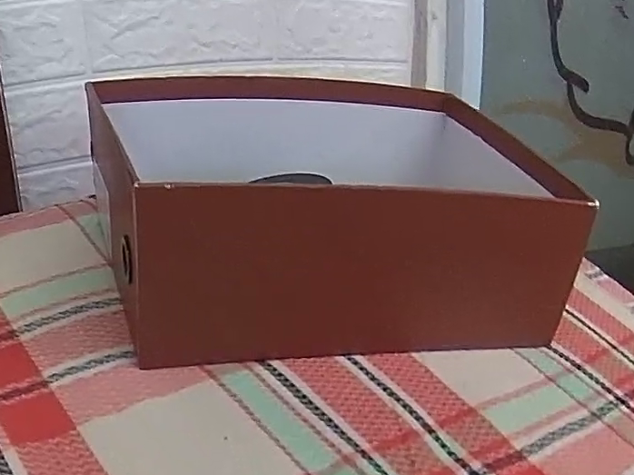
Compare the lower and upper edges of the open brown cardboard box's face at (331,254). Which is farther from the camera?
Lower
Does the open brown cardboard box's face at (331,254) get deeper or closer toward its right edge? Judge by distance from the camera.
Deeper
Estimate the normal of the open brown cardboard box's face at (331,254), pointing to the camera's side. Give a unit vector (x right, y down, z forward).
[0.35, 0.51, -0.79]
